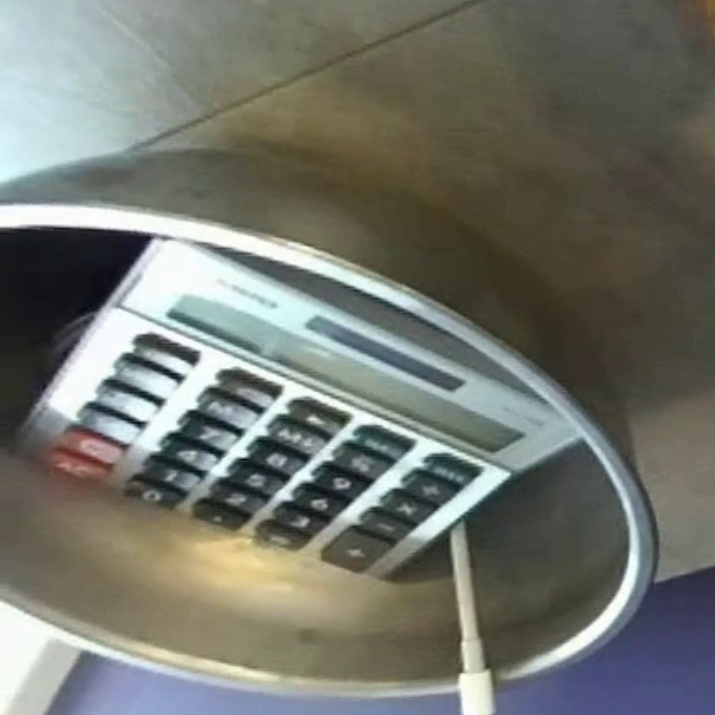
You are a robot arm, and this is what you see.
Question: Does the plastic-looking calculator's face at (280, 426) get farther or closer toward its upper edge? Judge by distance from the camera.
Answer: closer

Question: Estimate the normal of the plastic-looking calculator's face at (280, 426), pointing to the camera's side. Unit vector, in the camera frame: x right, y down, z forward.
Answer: [-0.32, 0.79, -0.52]

